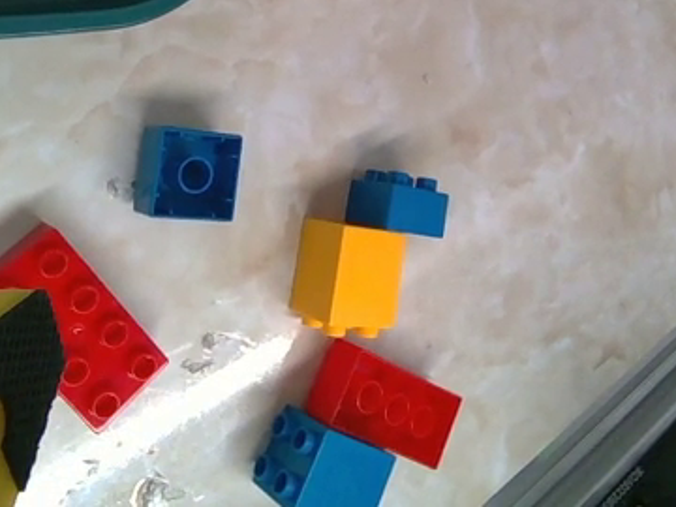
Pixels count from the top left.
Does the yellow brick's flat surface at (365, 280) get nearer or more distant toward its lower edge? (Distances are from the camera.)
more distant
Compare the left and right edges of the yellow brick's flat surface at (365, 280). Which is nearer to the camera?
left
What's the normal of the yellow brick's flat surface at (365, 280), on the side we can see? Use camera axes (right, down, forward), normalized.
[0.52, 0.15, -0.84]
